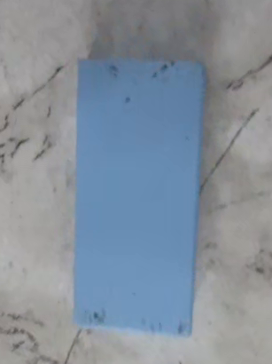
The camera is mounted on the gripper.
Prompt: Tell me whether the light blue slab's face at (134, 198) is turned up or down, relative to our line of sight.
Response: Down

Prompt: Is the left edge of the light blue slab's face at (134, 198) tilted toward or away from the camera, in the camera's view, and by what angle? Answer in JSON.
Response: {"direction": "away", "degrees": 6}

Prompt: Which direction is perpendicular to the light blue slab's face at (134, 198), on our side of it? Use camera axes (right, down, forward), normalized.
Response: (-0.10, 0.17, -0.98)

